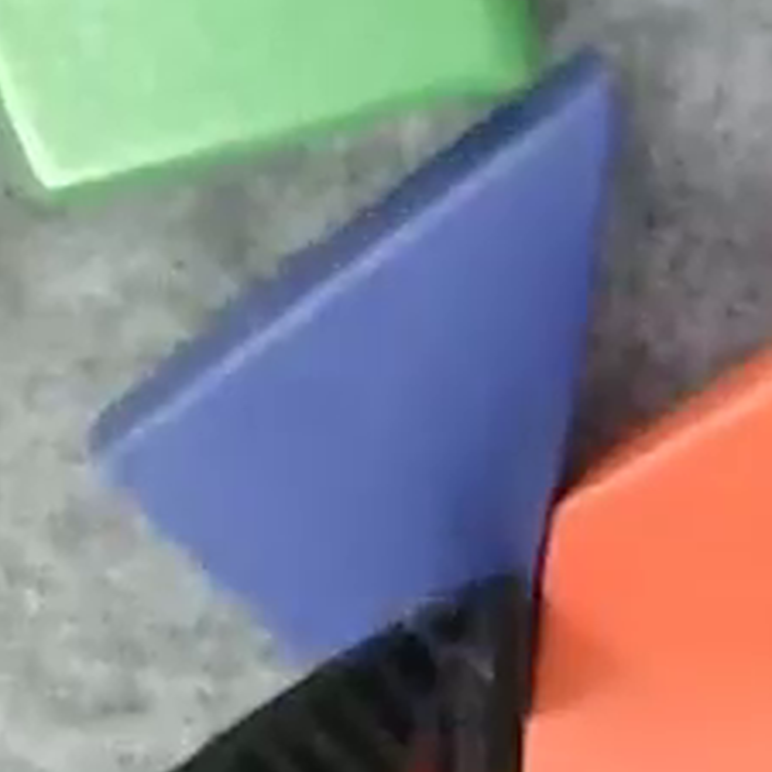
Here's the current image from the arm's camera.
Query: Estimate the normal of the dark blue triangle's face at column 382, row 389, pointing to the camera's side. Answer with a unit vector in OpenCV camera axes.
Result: [-0.09, 0.52, -0.85]
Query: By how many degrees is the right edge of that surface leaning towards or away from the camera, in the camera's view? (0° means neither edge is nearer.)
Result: 6 degrees towards the camera.
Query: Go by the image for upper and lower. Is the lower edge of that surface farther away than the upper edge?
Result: Yes.
